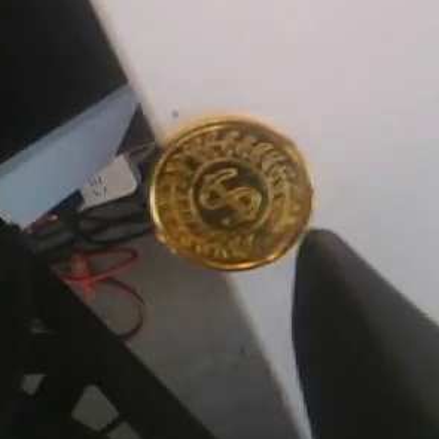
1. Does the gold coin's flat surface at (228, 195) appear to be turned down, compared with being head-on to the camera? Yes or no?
Yes.
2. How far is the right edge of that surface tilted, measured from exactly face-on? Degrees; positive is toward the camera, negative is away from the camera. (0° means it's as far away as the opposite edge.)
-4
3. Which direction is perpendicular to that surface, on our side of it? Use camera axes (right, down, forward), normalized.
[0.06, 0.28, -0.96]
